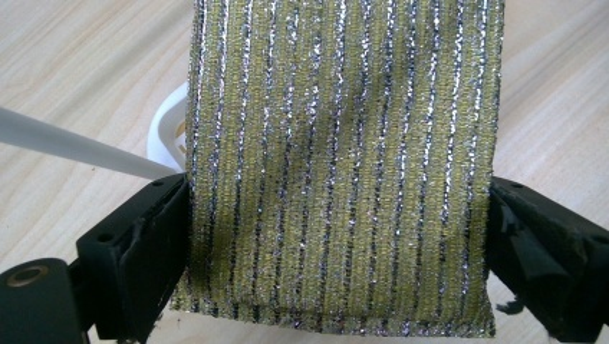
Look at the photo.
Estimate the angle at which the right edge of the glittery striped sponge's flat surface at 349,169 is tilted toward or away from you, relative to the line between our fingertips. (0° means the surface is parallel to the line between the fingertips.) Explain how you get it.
Normal (right, down, forward): x=-0.06, y=0.02, z=-1.00
Line between the fingertips: x=1.00, y=0.01, z=0.00
Result: 3 degrees toward.
